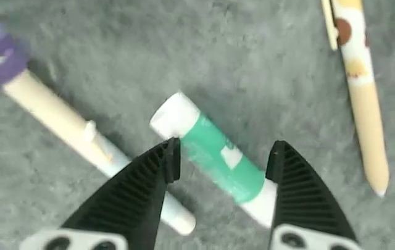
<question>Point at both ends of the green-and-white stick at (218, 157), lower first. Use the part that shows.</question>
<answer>(277, 219) and (164, 102)</answer>
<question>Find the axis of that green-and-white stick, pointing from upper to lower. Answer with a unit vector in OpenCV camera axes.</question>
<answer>x=0.67, y=0.70, z=0.25</answer>
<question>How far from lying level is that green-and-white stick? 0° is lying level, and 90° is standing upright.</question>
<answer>5 deg</answer>
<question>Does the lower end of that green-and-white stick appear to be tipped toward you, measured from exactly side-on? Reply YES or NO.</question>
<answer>NO</answer>
